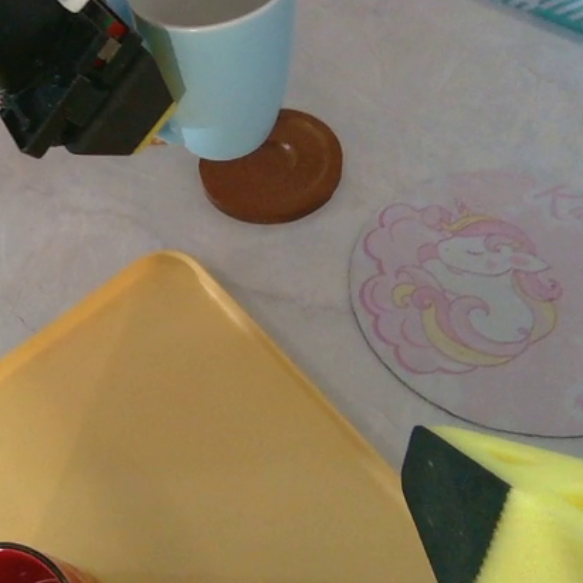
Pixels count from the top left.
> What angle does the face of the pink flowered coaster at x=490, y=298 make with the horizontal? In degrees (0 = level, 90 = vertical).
0°.
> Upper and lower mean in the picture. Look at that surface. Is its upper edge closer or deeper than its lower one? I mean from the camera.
Deeper.
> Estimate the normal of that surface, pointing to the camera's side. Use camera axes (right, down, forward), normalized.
(-0.01, -0.47, -0.88)
